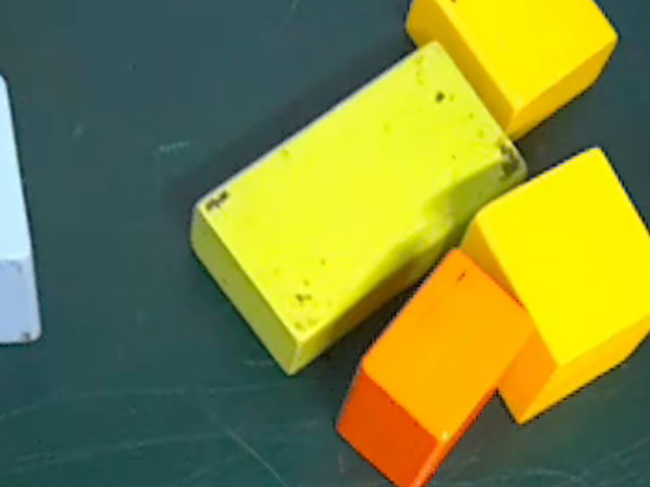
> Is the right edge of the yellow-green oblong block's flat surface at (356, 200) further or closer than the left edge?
further
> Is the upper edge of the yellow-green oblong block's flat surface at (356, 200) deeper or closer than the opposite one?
deeper
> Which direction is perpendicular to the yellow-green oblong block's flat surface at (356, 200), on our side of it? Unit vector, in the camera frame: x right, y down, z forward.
(0.15, -0.44, -0.89)
